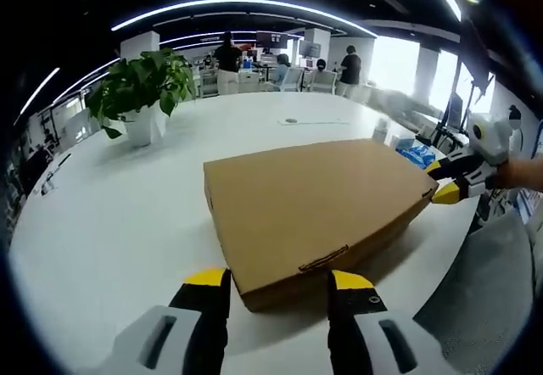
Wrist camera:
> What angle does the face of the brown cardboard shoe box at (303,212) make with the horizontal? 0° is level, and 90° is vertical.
1°
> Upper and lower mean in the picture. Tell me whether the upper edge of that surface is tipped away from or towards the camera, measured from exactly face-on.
away
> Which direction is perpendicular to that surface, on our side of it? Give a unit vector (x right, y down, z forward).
x=0.02, y=-0.77, z=-0.64
